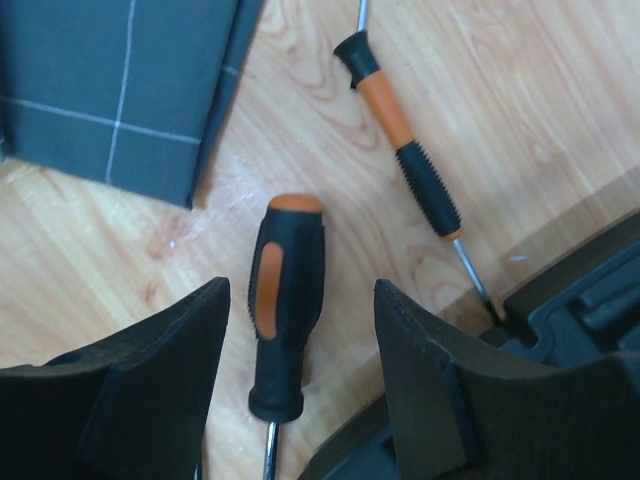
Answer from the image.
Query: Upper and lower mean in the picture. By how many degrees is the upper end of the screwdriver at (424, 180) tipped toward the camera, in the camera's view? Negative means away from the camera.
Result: 14
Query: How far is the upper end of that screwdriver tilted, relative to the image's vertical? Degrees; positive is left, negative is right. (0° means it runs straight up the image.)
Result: 28
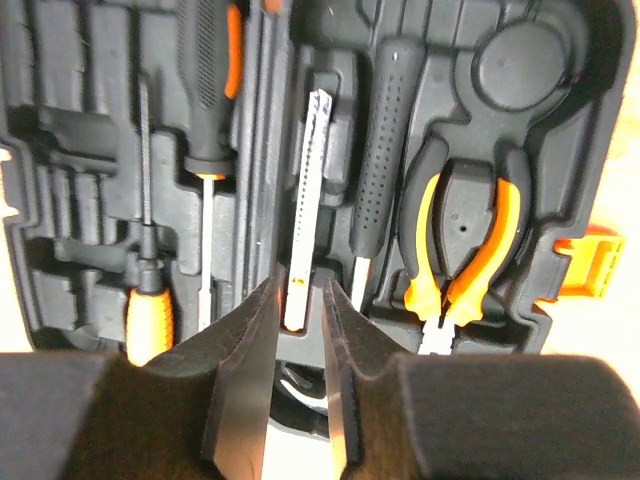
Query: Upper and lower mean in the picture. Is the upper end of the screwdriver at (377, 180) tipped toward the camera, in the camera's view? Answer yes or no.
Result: Yes.
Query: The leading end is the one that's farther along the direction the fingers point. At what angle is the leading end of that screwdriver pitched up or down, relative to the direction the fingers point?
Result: 60 deg up.
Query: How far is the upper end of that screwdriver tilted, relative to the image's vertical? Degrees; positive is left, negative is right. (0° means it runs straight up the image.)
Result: -10
